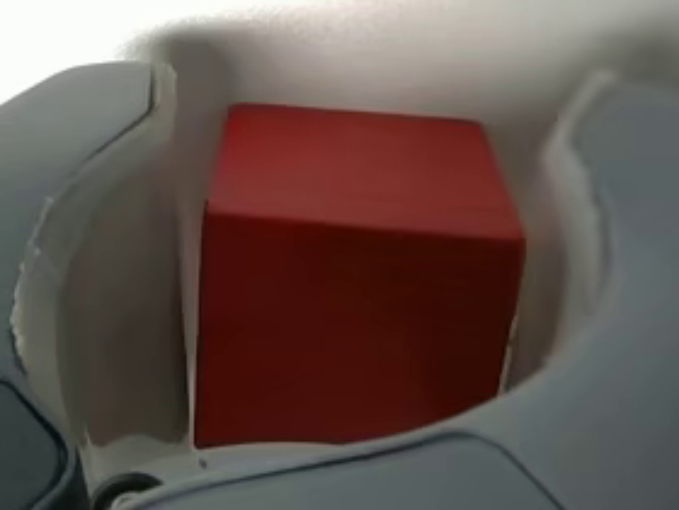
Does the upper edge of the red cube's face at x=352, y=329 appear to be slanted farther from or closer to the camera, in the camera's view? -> closer to the camera
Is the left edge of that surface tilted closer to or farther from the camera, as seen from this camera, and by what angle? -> 0°
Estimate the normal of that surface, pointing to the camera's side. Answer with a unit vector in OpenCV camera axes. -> x=-0.01, y=0.40, z=-0.92
